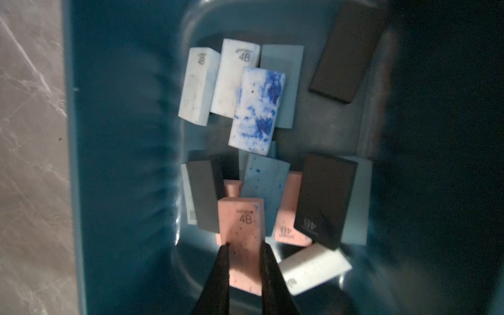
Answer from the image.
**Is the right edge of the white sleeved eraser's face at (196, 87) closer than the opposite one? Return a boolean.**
True

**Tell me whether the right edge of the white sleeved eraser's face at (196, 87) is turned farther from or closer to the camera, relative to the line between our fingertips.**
Closer to the camera.

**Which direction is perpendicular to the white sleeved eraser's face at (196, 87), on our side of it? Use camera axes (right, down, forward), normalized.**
x=-0.53, y=0.08, z=-0.84

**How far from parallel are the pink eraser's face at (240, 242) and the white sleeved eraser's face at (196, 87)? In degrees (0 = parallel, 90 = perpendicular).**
15°.

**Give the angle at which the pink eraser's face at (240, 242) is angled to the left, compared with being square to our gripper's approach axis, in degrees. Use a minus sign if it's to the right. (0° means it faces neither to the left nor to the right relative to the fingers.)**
21

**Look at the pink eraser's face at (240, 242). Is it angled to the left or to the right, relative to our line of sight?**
To the left.

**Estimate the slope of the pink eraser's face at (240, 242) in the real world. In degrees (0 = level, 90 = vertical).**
8°.

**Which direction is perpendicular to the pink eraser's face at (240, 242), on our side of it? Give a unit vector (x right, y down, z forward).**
x=-0.30, y=0.02, z=-0.95

